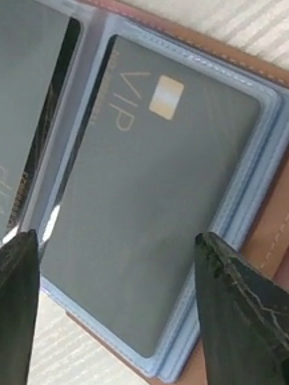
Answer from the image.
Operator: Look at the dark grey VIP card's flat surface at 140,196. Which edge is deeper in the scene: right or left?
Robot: Left
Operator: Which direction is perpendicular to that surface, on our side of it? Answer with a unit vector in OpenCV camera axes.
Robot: x=-0.55, y=0.08, z=-0.83
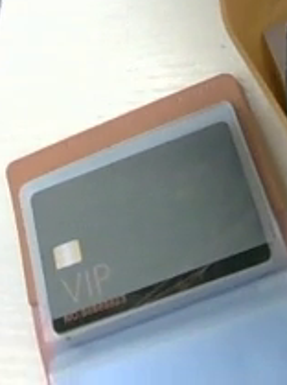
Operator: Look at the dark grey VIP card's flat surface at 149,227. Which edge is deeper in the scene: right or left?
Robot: Left
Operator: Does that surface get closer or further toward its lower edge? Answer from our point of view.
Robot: Closer
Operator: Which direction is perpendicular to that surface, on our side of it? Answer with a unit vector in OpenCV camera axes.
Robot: x=-0.34, y=-0.24, z=-0.91
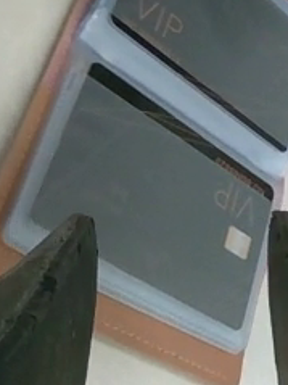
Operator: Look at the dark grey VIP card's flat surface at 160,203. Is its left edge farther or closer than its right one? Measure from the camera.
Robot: Closer
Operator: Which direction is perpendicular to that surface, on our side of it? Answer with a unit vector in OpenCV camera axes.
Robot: x=0.60, y=-0.12, z=-0.79
